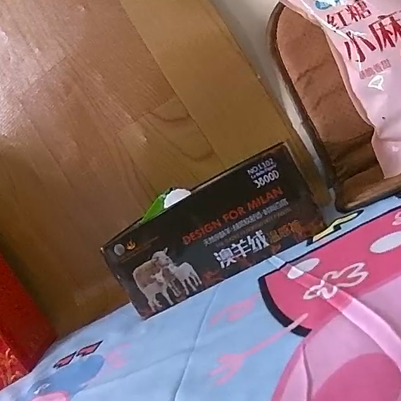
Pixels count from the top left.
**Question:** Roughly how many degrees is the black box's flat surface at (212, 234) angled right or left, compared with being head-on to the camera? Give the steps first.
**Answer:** Normal (right, down, forward): (-0.20, 0.18, -0.96)
Result: left by 10°

